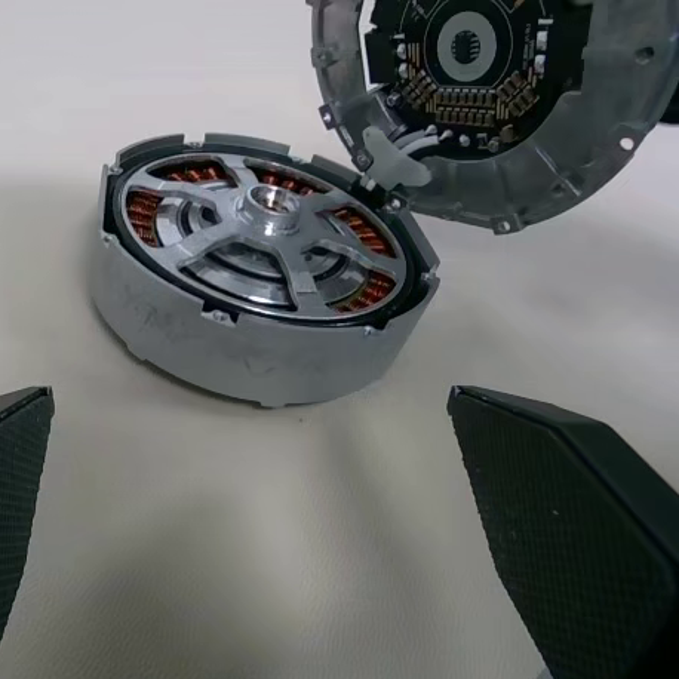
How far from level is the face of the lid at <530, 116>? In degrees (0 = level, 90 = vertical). 85 degrees.
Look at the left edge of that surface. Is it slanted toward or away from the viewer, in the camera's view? Away.
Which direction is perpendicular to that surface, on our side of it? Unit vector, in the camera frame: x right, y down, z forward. [-0.71, 0.33, -0.63]
